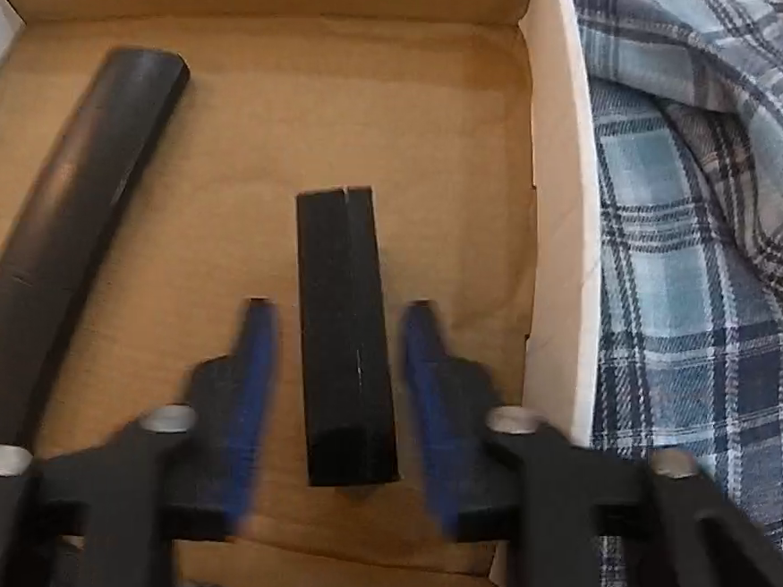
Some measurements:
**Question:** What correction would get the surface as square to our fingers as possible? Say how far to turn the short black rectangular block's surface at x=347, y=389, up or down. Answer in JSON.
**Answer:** {"turn": "down", "degrees": 44}

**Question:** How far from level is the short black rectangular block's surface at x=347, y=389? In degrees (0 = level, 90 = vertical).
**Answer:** 1 deg.

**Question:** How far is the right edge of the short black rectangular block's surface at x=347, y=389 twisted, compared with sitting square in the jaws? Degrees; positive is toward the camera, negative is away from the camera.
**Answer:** 8

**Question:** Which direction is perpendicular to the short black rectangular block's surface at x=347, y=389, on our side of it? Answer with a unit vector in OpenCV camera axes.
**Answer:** [-0.03, -0.28, -0.96]

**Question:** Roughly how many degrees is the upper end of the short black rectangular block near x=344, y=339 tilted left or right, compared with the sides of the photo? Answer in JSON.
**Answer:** {"direction": "left", "degrees": 6}

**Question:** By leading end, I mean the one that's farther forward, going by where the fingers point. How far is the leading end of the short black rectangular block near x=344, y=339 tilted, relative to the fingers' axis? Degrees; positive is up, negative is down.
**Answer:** 45

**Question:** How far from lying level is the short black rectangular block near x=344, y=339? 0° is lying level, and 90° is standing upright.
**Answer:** 0 deg.

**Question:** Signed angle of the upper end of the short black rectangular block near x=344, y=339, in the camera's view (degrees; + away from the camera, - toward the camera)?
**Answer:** 14

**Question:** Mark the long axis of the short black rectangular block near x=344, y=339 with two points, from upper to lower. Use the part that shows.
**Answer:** x=329, y=189 and x=359, y=487

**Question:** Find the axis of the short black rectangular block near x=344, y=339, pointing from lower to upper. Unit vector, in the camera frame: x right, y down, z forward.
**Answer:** [-0.13, -0.94, 0.30]

